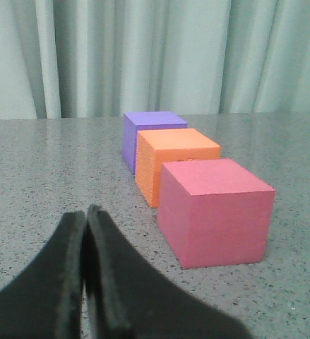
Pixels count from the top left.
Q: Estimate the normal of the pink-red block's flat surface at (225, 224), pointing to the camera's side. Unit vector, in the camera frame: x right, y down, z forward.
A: (0.28, 0.38, -0.88)
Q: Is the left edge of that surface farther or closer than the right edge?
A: closer
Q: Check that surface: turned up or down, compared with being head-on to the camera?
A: down
